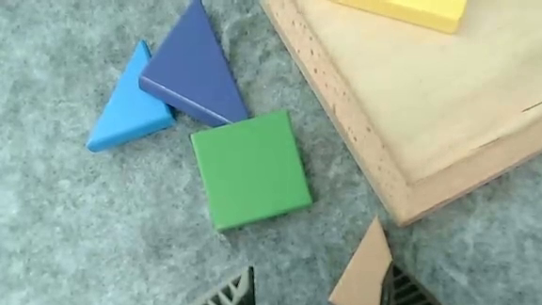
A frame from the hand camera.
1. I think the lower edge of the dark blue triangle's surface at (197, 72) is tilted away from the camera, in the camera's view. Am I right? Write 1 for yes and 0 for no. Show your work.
Normal (right, down, forward): (0.02, -0.33, -0.94)
Result: 0
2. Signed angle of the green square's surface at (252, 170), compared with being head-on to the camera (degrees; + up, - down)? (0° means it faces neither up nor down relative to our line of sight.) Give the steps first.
Normal (right, down, forward): (-0.03, -0.25, -0.97)
Result: 12
